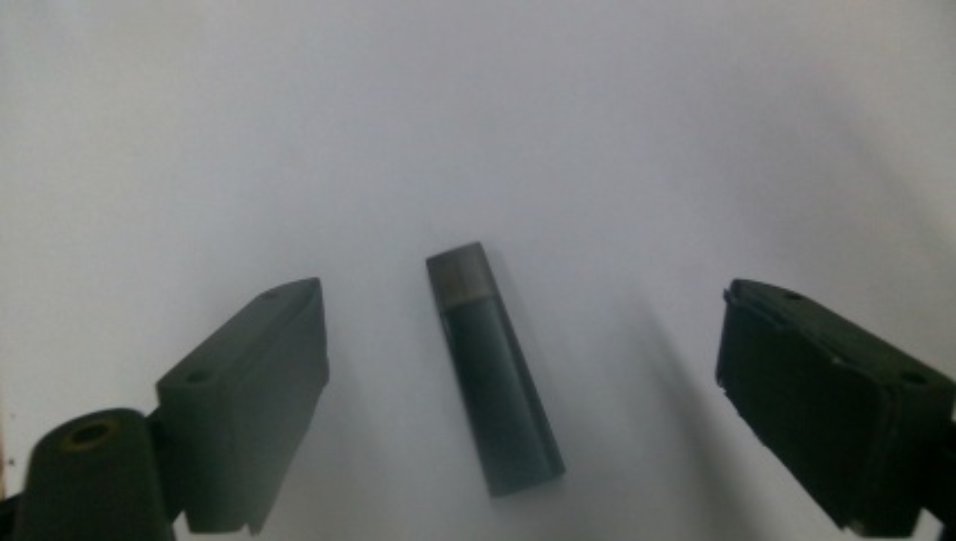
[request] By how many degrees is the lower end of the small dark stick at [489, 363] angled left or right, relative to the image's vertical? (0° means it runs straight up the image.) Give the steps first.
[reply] Ends: lower [530, 487]; upper [451, 250]
Result: 18 deg right
